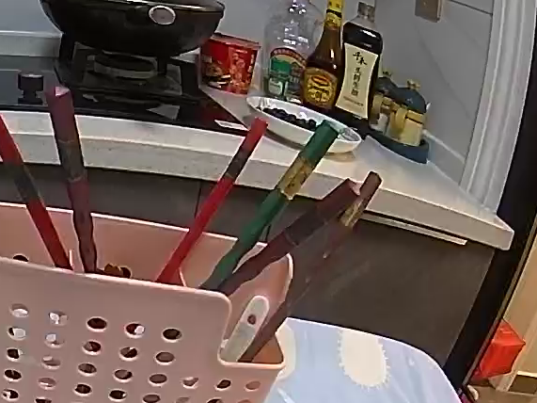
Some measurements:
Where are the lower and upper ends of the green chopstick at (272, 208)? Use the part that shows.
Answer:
(206, 291) and (333, 123)
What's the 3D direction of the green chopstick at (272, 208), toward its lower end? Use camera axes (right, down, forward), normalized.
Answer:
(-0.62, 0.75, 0.23)
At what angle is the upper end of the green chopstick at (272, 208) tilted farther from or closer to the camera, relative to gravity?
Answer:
Farther from the camera by 5 deg.
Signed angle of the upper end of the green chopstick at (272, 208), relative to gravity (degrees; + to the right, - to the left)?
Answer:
21
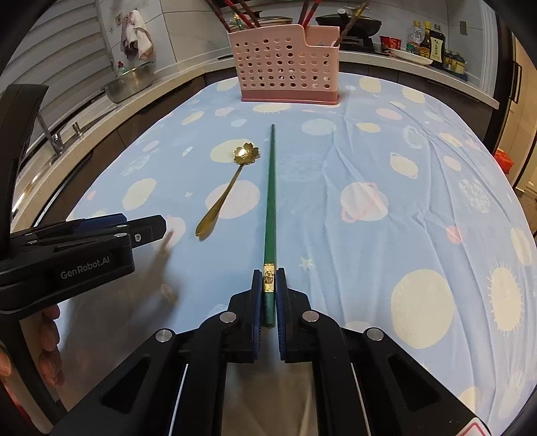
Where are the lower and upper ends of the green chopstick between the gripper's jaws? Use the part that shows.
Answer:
(268, 327) and (273, 124)
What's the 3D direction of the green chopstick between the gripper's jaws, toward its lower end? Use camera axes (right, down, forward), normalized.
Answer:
(-0.03, 0.75, -0.66)
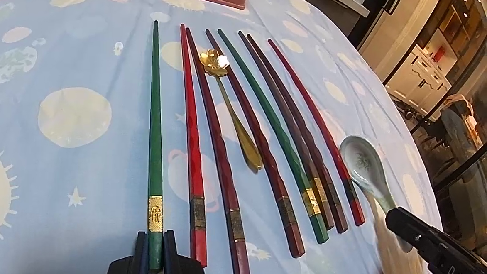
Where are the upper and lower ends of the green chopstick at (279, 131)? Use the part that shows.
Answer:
(218, 29) and (323, 242)
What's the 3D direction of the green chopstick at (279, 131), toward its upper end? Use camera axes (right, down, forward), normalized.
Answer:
(-0.34, -0.80, 0.49)
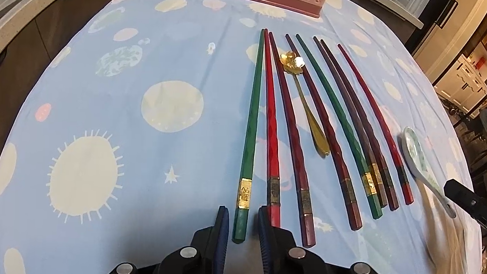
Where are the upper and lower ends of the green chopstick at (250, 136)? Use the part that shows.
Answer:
(263, 29) and (237, 243)
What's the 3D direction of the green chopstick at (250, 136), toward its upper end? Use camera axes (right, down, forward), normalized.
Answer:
(0.12, -0.82, 0.56)
